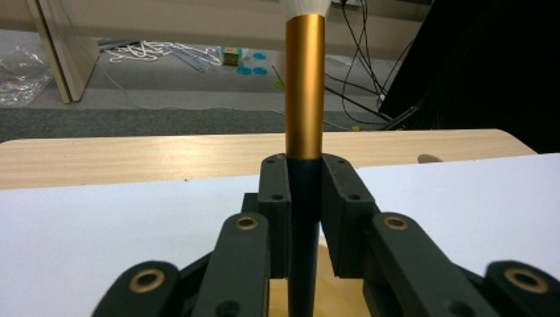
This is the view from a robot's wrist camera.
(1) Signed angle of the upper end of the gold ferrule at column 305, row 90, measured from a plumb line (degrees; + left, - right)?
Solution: 16
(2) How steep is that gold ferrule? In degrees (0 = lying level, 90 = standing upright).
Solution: 57°
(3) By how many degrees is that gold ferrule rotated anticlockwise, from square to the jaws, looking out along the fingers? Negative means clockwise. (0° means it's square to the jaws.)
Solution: 0
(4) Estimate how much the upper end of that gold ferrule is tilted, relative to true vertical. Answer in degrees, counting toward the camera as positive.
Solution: -30
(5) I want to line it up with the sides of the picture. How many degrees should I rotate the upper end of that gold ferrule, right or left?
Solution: Turn it left by 1°
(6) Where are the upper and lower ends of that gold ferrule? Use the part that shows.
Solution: column 306, row 15 and column 304, row 159
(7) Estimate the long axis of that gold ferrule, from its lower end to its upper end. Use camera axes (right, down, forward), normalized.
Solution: (0.00, -0.99, -0.17)
